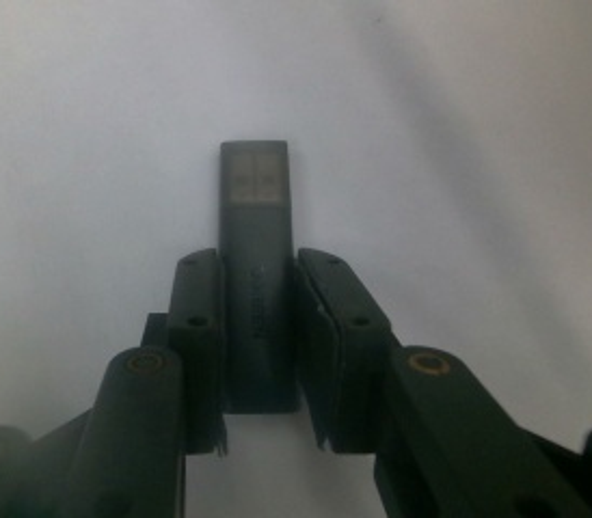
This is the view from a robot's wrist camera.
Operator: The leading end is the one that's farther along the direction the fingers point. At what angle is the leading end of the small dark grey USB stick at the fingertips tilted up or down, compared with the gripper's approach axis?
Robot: Up by 67°.
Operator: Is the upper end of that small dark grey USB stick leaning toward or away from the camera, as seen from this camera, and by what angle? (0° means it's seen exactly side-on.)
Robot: Away by 3°.
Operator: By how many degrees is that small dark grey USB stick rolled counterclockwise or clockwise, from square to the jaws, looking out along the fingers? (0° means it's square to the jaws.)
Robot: Counterclockwise by 1°.
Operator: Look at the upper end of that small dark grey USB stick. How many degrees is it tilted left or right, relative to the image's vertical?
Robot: Left by 1°.
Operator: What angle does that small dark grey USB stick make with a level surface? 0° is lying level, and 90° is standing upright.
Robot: 0°.
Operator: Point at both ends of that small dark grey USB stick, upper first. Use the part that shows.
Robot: column 254, row 142 and column 261, row 413
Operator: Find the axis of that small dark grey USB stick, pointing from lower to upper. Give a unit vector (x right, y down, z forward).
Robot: x=-0.03, y=-1.00, z=0.08
